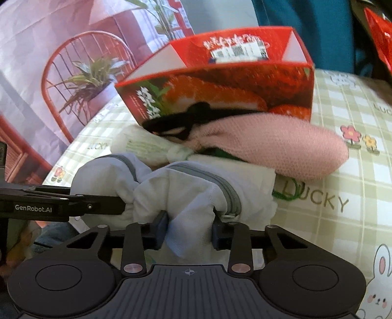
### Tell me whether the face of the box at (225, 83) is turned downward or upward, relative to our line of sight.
down

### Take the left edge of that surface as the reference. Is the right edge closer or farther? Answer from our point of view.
closer

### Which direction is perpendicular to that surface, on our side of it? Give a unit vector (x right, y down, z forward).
x=-0.36, y=0.77, z=-0.53

